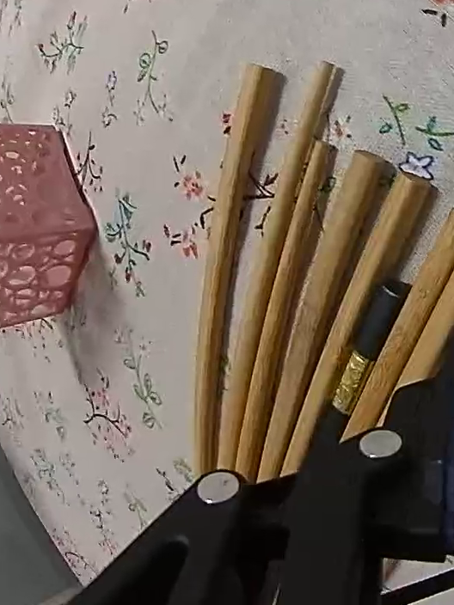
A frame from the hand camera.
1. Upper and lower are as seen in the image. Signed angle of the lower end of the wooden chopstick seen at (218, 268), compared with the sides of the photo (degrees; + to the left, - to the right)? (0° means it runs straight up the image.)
8
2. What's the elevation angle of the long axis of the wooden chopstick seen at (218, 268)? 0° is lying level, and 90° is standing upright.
0 degrees
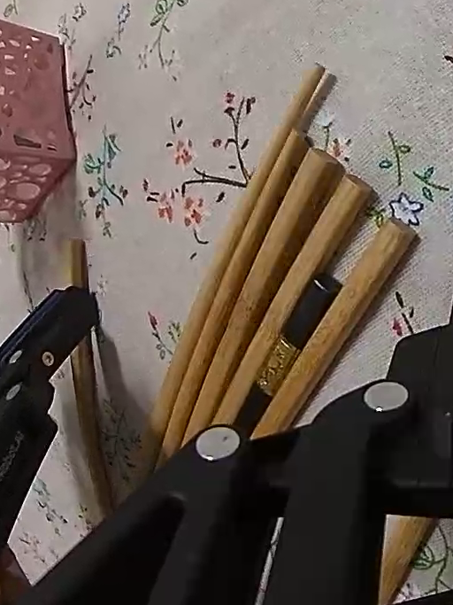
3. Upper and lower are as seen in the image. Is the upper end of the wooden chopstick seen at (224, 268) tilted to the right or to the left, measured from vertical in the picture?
Right
